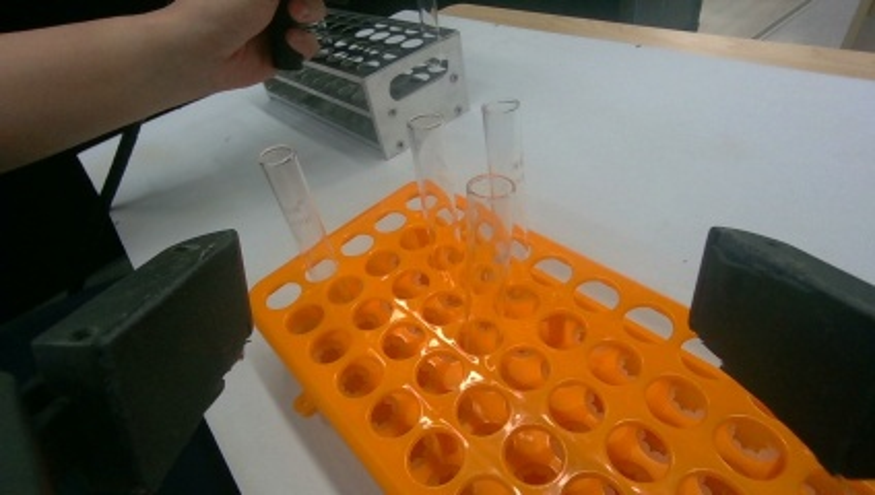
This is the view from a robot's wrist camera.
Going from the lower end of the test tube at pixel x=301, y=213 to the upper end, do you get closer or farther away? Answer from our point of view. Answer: closer
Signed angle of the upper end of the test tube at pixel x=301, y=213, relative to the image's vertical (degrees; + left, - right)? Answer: 23
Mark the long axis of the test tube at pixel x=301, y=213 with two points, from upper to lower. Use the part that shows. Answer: x=272, y=146 and x=328, y=277
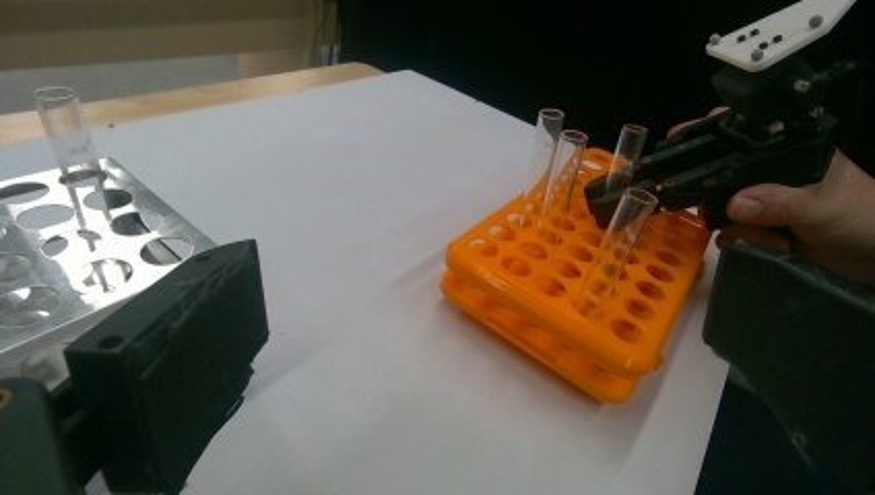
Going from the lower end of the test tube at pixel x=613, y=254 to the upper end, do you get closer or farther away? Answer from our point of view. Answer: closer
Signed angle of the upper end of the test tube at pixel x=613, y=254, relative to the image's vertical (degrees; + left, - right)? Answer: -26
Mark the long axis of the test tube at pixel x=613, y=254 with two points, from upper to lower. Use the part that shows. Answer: x=644, y=190 and x=583, y=315
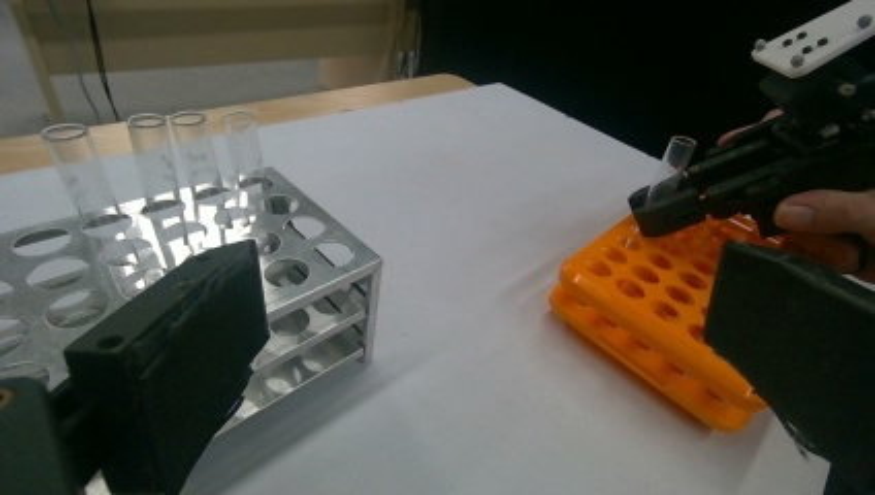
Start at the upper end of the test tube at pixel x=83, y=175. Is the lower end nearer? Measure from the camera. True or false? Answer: false
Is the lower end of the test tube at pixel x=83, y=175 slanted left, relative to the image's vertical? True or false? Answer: false
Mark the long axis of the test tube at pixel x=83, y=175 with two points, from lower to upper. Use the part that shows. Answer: x=103, y=223 and x=61, y=124
